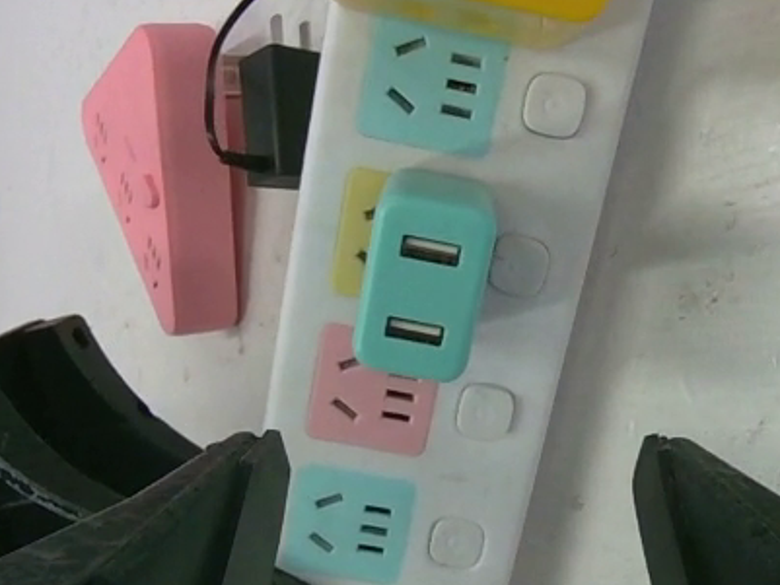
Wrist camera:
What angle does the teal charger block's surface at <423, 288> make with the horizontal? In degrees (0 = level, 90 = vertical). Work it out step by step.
Normal (right, down, forward): x=-0.08, y=0.21, z=-0.97
Up: x=-0.77, y=0.01, z=-0.63
Result: 47°.
